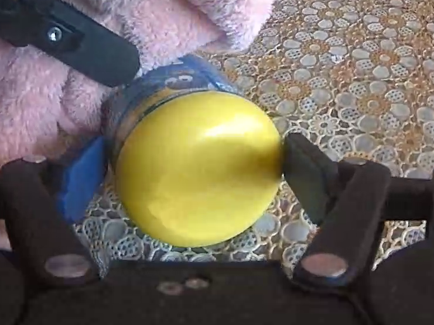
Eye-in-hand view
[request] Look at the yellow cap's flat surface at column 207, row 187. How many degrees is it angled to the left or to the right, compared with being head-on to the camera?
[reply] 17 deg to the right
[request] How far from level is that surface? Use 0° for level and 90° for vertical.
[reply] 72 deg
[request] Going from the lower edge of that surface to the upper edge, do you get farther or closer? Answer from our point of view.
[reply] closer
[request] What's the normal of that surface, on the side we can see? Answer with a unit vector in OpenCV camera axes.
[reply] x=0.28, y=0.46, z=-0.85
